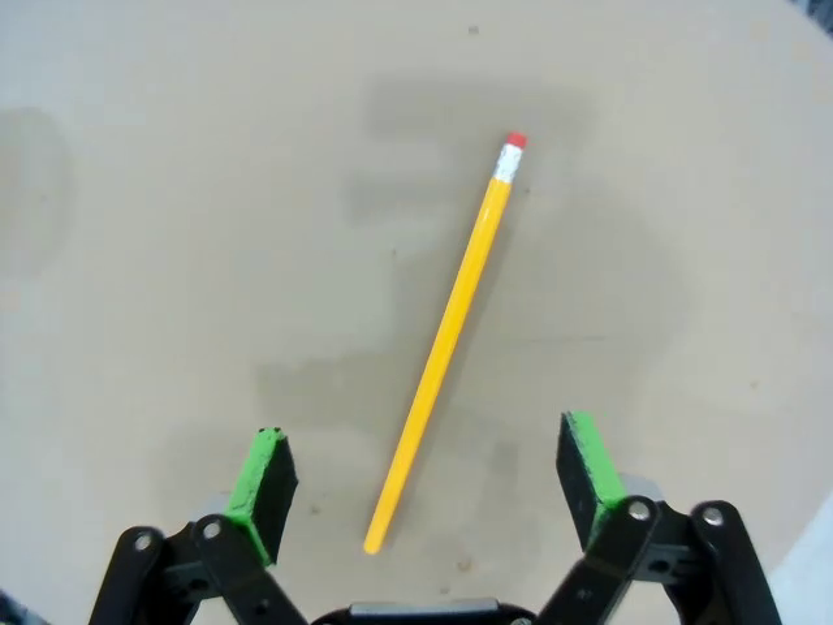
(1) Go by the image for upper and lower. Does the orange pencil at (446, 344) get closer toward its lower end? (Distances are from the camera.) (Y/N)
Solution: N
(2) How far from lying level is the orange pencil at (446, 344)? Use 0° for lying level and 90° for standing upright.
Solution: 0 deg
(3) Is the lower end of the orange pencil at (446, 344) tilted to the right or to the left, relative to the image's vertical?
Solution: Left
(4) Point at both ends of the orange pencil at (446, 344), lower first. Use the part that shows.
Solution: (368, 553) and (519, 133)
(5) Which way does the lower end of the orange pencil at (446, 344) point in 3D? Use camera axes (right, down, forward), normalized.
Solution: [-0.30, 0.92, 0.27]
